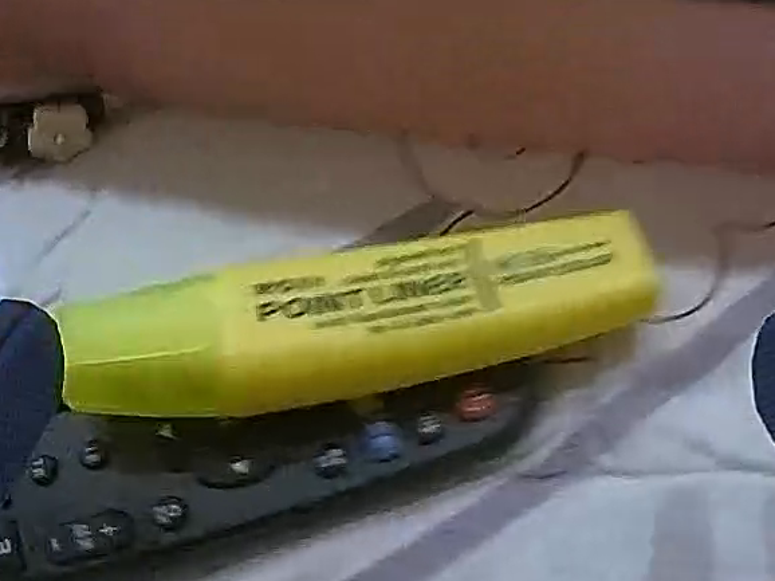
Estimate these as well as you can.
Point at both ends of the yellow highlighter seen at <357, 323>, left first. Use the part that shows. <58, 371> and <653, 254>
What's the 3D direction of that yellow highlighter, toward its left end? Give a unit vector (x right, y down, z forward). x=-0.97, y=0.20, z=-0.10
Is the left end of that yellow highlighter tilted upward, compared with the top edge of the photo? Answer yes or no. no
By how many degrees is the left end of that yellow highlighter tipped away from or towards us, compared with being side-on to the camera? towards us by 4 deg
